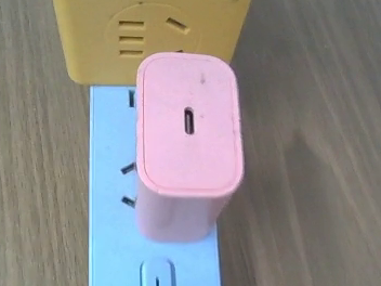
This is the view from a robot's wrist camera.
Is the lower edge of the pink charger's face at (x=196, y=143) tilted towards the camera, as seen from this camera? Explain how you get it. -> Normal (right, down, forward): [0.10, -0.48, -0.87]
Result: yes
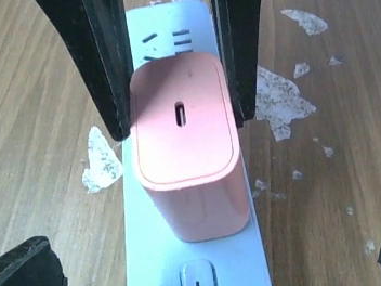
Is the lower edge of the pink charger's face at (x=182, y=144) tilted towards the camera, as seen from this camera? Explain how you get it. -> Normal (right, down, forward): [-0.19, -0.46, -0.87]
Result: yes
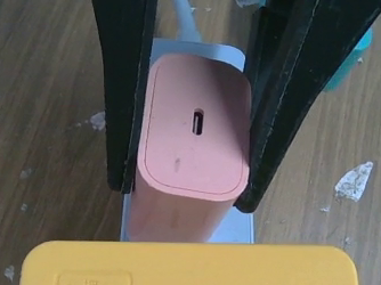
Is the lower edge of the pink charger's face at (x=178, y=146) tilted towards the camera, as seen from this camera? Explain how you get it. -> Normal (right, down, forward): [0.20, -0.54, -0.82]
Result: yes
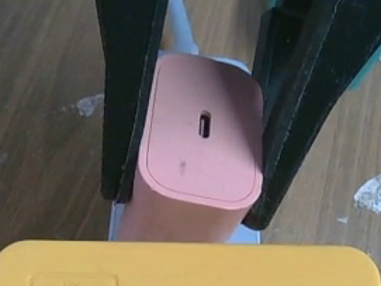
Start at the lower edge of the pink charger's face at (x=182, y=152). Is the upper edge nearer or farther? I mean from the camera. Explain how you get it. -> Normal (right, down, forward): [0.25, -0.59, -0.77]
Result: farther
